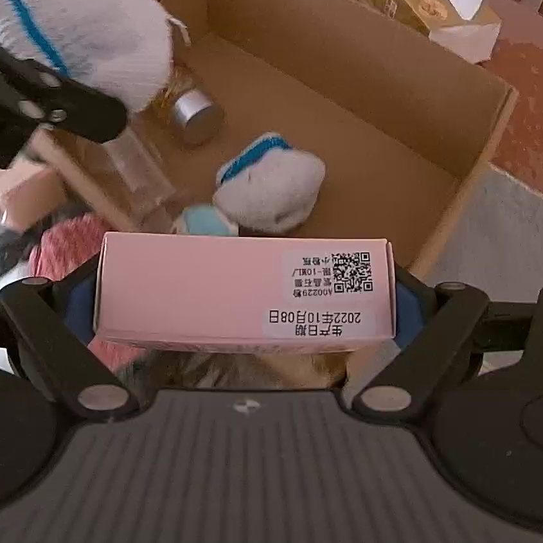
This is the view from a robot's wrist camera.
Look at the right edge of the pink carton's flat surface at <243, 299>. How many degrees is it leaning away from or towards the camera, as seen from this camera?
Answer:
1 degree away from the camera.
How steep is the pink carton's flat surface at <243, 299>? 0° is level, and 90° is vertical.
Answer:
14 degrees.
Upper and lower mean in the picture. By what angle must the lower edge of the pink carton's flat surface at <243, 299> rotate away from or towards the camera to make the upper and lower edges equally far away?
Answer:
Turn it 6 degrees away from the camera.
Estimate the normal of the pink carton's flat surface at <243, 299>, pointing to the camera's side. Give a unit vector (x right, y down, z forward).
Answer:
(0.08, -0.17, -0.98)
